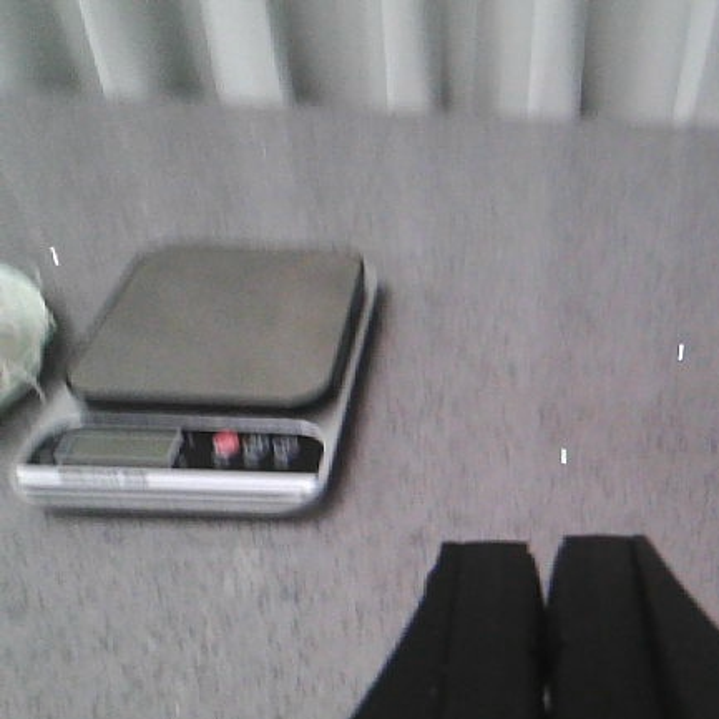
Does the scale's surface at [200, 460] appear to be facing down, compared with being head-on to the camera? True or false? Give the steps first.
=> Normal (right, down, forward): [-0.11, -0.66, -0.74]
Result: false
